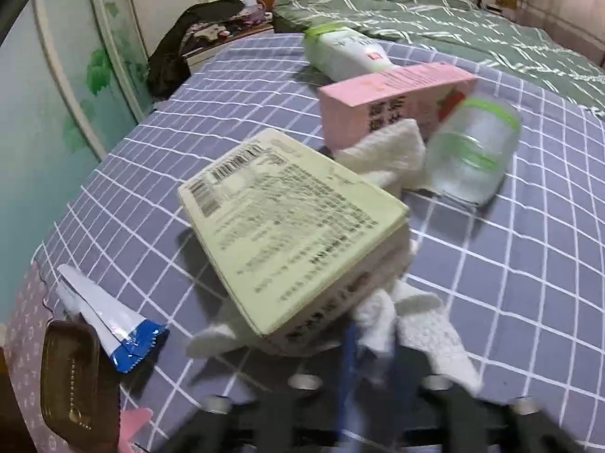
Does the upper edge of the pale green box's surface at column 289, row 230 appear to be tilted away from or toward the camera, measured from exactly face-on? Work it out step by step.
Normal (right, down, forward): x=-0.32, y=-0.61, z=-0.72
Result: Away from the camera.
